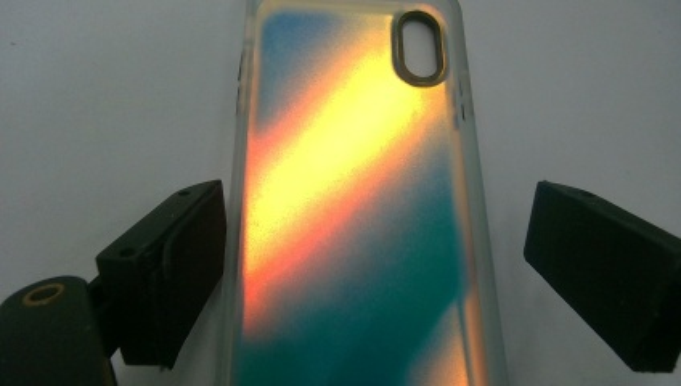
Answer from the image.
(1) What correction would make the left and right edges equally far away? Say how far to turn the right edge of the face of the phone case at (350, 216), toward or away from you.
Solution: turn it toward me by 8°
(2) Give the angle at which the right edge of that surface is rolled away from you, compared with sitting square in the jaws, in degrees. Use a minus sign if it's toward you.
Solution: 6
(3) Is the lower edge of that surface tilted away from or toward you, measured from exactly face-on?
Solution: toward
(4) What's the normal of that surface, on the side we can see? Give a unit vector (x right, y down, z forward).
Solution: (0.10, -0.28, -0.95)
